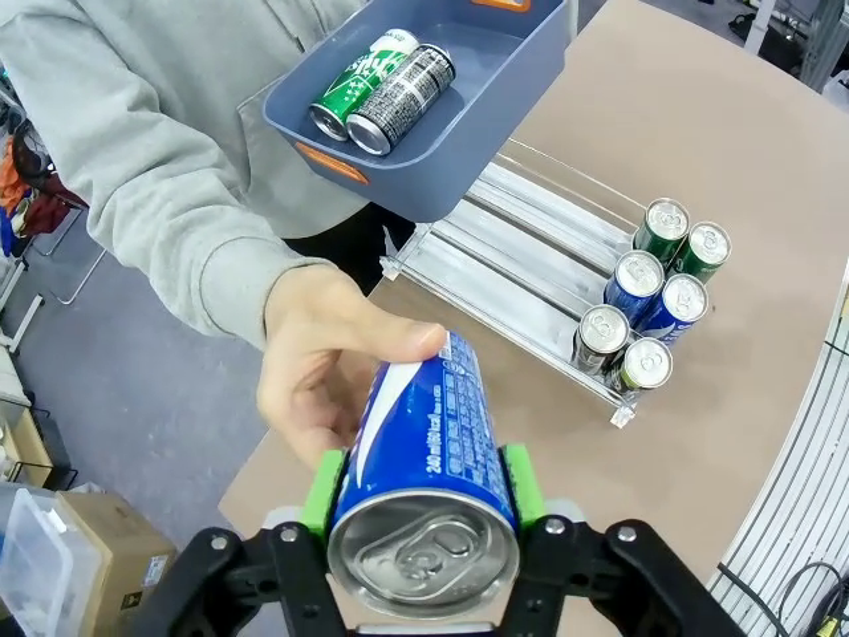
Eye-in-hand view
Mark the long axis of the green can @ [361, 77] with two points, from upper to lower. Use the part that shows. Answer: [409, 31] and [316, 125]
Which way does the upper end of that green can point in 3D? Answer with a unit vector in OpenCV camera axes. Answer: x=0.61, y=-0.79, z=0.08
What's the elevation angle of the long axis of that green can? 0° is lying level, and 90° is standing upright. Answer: 3°
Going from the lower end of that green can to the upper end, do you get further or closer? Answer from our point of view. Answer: further
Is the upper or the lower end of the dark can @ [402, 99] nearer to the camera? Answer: the lower end
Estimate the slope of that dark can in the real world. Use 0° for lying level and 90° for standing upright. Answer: 1°
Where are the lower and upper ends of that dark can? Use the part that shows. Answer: [359, 145] and [447, 55]
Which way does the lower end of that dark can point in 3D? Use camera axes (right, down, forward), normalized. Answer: x=-0.60, y=0.79, z=-0.15
